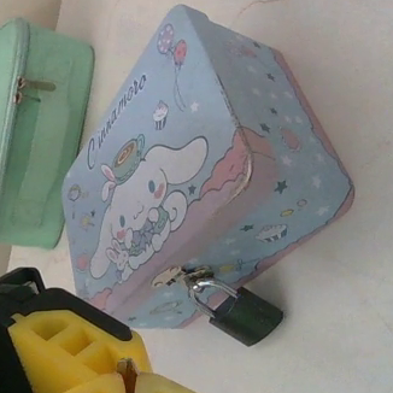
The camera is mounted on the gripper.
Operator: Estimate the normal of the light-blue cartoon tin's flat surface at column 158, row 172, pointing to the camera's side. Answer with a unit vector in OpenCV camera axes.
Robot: [-0.77, -0.14, -0.62]
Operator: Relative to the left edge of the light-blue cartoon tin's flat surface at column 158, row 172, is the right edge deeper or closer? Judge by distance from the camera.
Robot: closer
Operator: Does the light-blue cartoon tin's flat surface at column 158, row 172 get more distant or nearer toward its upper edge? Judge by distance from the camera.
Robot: more distant
